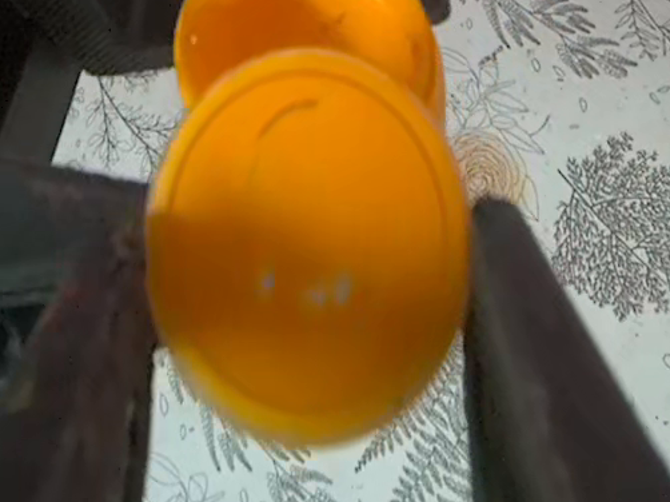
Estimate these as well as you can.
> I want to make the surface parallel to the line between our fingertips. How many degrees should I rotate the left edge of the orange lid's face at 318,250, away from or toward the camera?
Turn it toward the camera by 2 degrees.
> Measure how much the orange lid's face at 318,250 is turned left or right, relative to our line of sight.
Left by 2 degrees.
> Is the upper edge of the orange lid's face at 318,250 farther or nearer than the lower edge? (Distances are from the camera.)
Nearer.
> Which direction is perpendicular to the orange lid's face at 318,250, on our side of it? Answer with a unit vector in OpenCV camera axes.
[-0.01, 0.24, -0.97]
